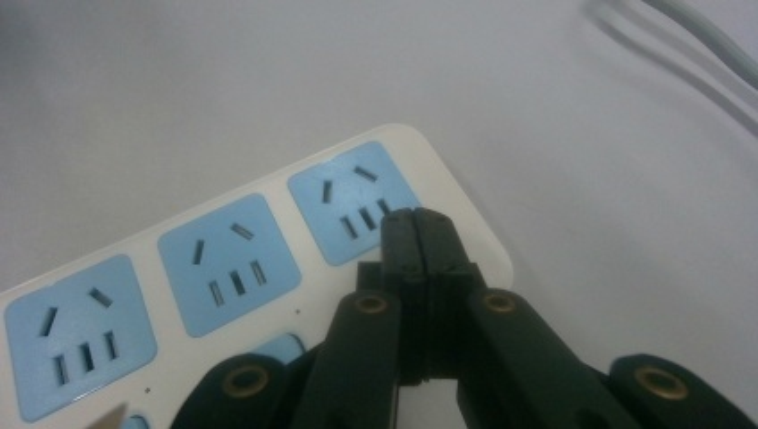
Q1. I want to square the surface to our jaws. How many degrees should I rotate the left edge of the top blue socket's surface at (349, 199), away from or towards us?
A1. turn it away from us by 1 degree

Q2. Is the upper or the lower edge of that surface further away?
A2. the upper edge

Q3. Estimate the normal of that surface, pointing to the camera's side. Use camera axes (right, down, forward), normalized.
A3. x=0.03, y=-0.41, z=-0.91

